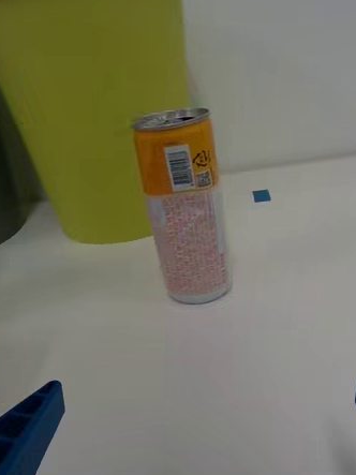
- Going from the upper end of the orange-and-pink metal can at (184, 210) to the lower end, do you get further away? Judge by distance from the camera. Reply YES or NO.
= YES
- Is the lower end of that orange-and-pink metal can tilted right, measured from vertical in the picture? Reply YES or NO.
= YES
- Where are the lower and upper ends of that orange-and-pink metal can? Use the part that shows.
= (200, 303) and (168, 110)
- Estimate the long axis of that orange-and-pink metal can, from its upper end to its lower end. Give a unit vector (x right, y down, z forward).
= x=0.16, y=0.88, z=0.44
